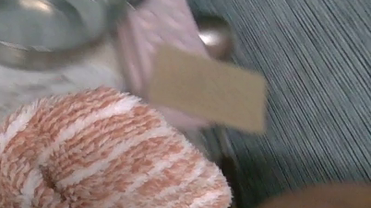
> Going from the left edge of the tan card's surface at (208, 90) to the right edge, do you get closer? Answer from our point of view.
No.
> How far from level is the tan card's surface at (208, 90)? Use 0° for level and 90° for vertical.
3°.
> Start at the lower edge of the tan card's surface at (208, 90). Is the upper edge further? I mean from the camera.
Yes.
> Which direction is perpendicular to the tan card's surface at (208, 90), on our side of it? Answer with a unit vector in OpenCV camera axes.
(0.34, -0.59, -0.73)
